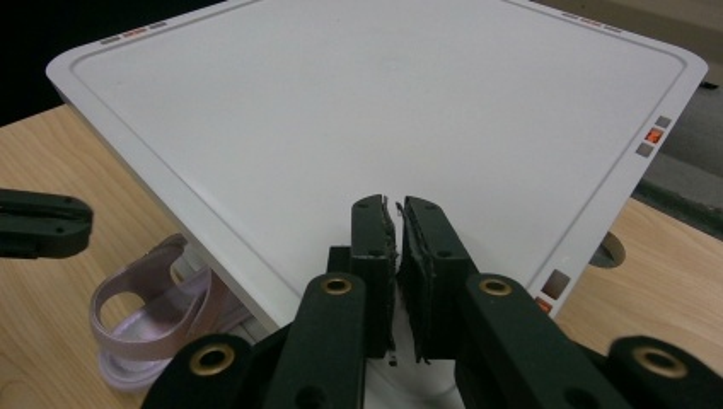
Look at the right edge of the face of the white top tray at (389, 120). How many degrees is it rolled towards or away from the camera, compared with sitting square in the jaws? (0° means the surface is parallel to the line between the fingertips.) 1 degree away from the camera
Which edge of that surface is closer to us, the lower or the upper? the lower edge
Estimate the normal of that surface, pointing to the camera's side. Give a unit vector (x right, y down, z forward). (0.02, -0.67, -0.74)
